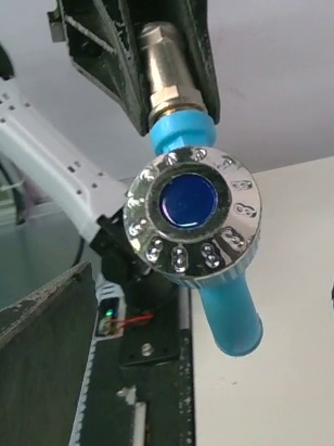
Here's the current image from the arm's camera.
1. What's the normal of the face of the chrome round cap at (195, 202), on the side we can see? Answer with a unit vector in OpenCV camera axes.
[-0.18, -0.18, -0.97]
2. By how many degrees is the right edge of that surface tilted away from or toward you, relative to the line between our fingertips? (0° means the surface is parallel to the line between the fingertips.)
4° toward me
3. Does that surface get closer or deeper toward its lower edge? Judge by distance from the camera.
Closer
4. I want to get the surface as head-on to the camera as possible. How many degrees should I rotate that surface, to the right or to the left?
Turn it 7° to the right
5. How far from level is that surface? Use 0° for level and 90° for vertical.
41°
